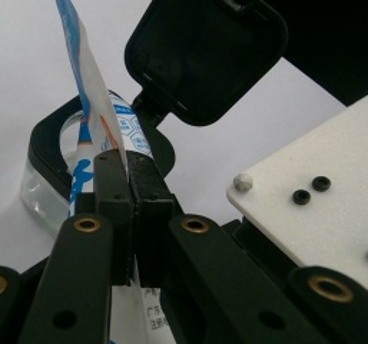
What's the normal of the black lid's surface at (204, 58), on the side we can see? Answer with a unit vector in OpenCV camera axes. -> x=-0.33, y=0.45, z=-0.83
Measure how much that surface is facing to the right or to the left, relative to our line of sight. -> 16 degrees left.
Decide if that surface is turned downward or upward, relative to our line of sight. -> Down.
